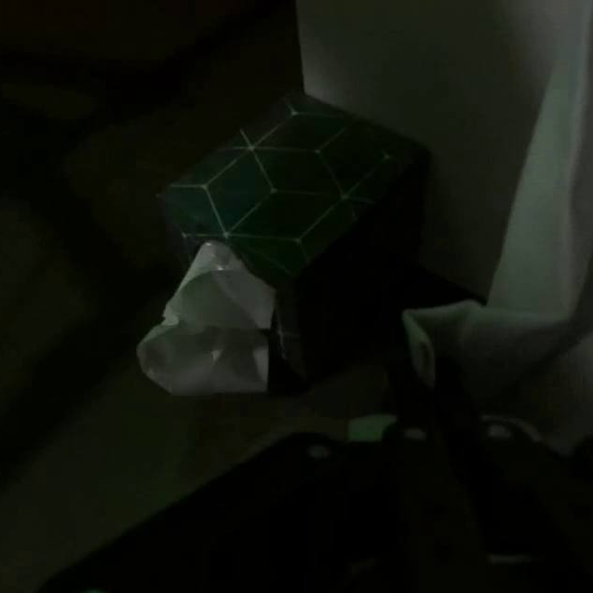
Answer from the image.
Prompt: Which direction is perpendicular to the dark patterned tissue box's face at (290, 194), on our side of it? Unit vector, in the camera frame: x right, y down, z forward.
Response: [-0.06, -0.59, -0.80]

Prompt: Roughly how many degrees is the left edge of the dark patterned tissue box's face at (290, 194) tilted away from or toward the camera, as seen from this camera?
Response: away from the camera by 5°

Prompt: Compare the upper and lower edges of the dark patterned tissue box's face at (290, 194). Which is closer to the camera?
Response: the lower edge

